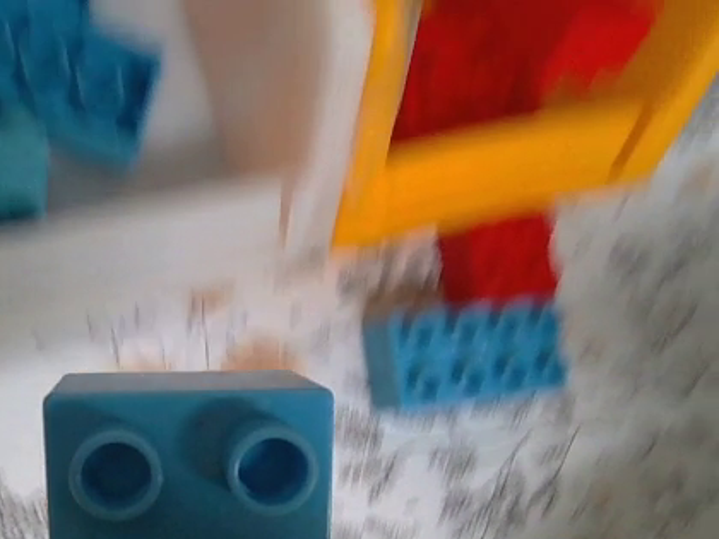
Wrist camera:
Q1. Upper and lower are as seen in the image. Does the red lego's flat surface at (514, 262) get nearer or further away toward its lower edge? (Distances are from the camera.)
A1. Nearer.

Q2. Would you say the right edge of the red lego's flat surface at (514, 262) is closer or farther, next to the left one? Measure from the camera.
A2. Farther.

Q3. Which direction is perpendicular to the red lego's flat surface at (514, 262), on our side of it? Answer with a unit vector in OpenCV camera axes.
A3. (0.36, -0.23, -0.91)

